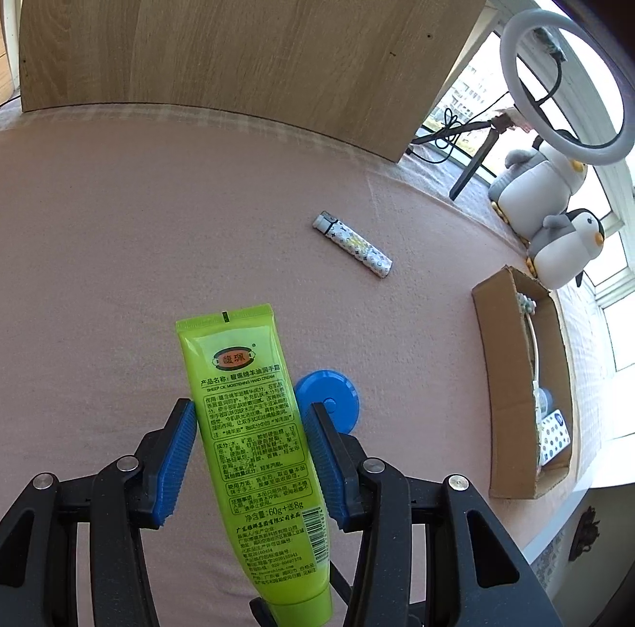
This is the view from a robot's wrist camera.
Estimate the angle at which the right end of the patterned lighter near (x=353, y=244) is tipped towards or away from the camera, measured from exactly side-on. 6 deg away
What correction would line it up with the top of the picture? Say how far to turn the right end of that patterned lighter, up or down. turn it 38 deg up
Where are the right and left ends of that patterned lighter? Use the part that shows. (x=389, y=273) and (x=316, y=216)
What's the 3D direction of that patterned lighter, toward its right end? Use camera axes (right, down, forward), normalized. x=0.79, y=0.59, z=0.14
